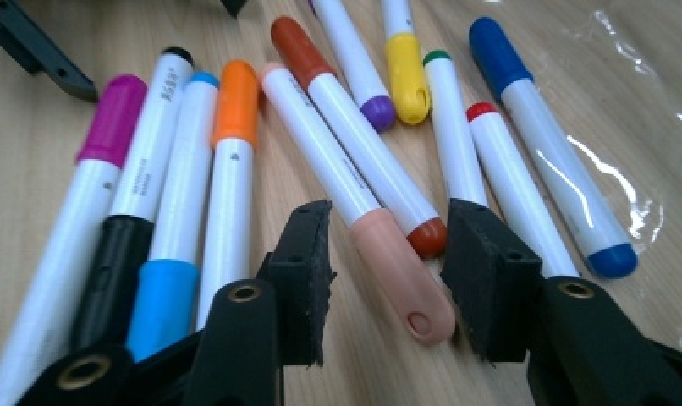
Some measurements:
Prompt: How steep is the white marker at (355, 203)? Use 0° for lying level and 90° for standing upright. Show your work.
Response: Ends: lower (442, 341); upper (268, 65)
Axis, upper to lower (right, down, forward): x=0.47, y=0.76, z=-0.45
Up: x=0.00, y=-0.48, z=-0.88
Result: 2 degrees

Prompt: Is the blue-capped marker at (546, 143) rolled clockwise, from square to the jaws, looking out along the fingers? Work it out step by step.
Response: Ends: upper (476, 20); lower (622, 275)
Axis, lower to upper (right, down, forward): x=-0.20, y=-0.86, z=0.46
Fingers: x=0.04, y=-0.29, z=0.95
Result: no

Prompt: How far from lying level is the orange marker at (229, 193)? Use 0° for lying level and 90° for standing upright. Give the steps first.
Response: Ends: upper (242, 60); lower (217, 327)
Axis, lower to upper (right, down, forward): x=-0.05, y=-0.89, z=0.45
Up: x=0.00, y=-0.48, z=-0.88
Result: 2 degrees

